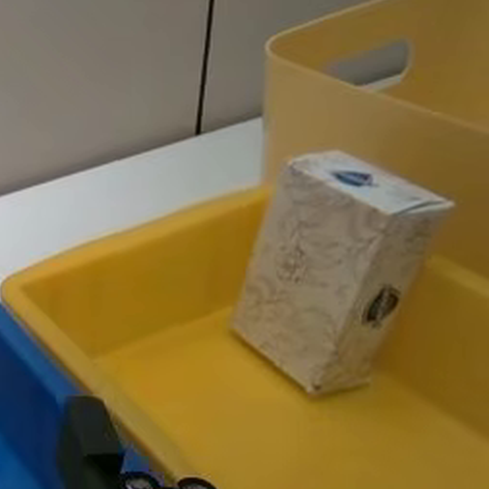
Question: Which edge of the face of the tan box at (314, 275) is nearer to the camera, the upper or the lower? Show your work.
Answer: Normal (right, down, forward): [-0.72, 0.16, -0.67]
Result: upper

